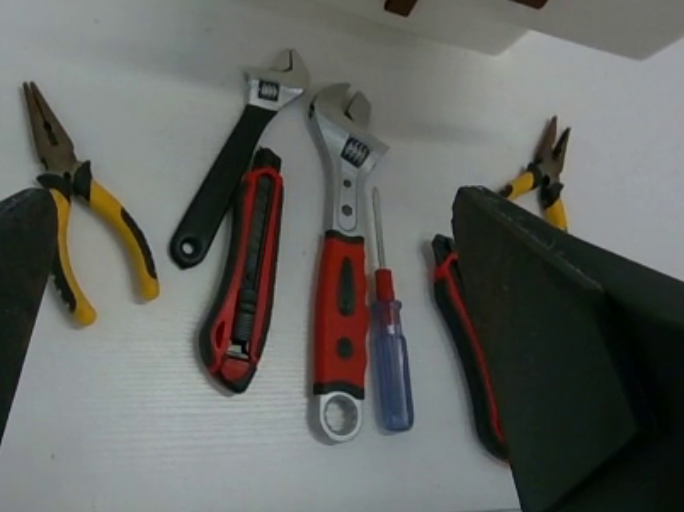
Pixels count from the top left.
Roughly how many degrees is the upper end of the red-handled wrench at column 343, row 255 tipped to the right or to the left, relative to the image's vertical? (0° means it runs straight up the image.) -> to the right by 3 degrees
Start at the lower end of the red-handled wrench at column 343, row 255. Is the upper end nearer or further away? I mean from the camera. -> further away
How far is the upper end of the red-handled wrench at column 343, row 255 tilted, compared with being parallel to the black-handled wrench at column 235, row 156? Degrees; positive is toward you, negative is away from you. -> 5
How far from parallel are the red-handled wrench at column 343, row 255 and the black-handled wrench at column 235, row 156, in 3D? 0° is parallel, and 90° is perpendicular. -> 18 degrees
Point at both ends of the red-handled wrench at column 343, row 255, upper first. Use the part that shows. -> column 351, row 84 and column 334, row 441
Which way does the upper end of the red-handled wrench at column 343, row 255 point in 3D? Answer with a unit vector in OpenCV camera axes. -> [0.05, -0.94, 0.34]
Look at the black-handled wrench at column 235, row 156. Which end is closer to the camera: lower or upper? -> the lower end
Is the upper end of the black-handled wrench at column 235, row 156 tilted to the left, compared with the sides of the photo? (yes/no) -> no
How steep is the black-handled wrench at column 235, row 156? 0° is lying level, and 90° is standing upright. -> 0 degrees
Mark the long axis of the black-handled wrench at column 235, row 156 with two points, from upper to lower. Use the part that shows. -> column 293, row 50 and column 176, row 265
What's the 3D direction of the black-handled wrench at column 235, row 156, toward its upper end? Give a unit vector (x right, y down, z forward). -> [0.34, -0.84, 0.43]
